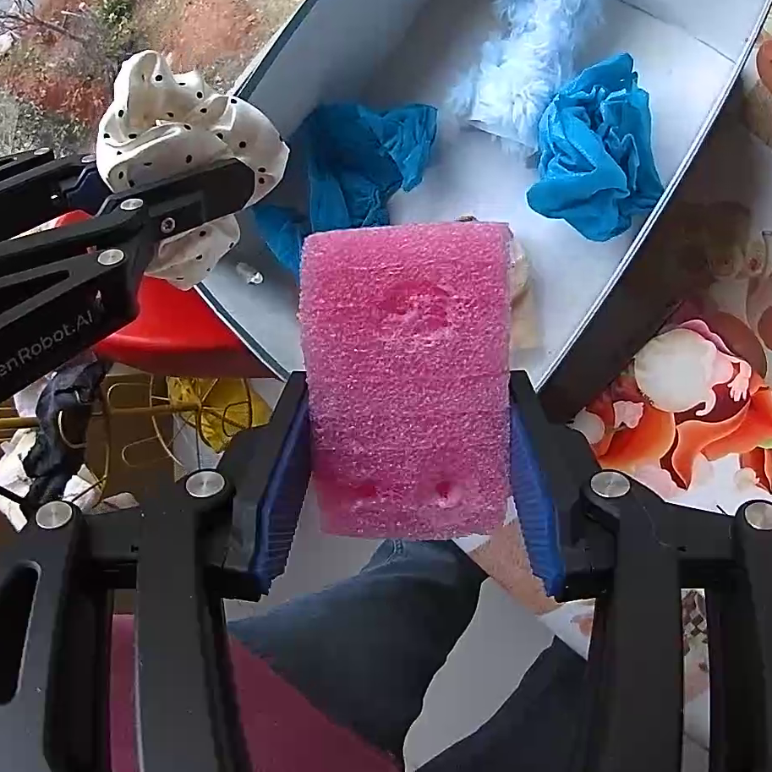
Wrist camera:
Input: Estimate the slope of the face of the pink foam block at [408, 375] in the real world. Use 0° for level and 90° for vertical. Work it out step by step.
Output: Normal (right, down, forward): (-0.17, 0.19, -0.97)
Up: (-0.38, 0.13, -0.92)
Result: 13°.
